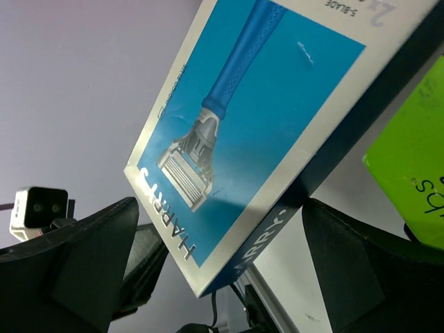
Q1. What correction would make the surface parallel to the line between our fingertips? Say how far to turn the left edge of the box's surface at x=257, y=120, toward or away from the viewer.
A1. turn it 44 deg toward the viewer

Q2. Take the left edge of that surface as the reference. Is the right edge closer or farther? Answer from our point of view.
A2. closer

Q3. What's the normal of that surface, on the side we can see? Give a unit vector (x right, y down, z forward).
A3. x=-0.68, y=-0.03, z=-0.73

